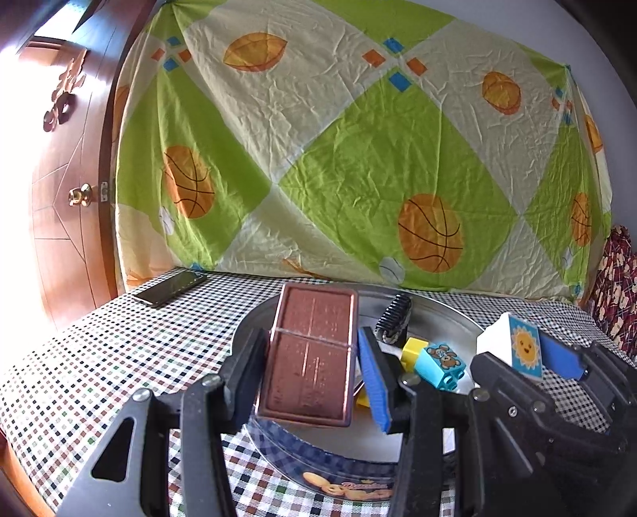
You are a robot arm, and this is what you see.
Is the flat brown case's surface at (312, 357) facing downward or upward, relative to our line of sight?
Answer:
Up.
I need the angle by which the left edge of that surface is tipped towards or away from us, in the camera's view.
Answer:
5 degrees towards.
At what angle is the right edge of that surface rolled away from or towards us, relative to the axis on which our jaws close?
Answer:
4 degrees away.
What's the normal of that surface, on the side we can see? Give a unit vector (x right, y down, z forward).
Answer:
[0.10, -0.66, -0.74]
